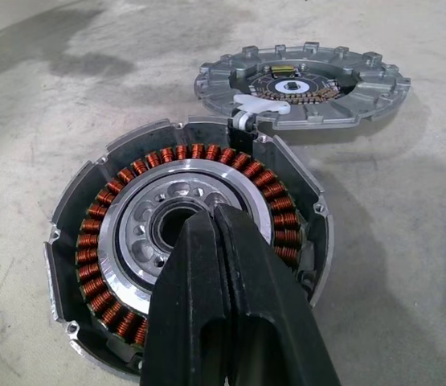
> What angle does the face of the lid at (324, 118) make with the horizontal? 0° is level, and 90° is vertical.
10°
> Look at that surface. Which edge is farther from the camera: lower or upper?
the upper edge
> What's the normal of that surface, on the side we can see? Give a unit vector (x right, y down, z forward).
x=-0.03, y=-0.68, z=-0.73
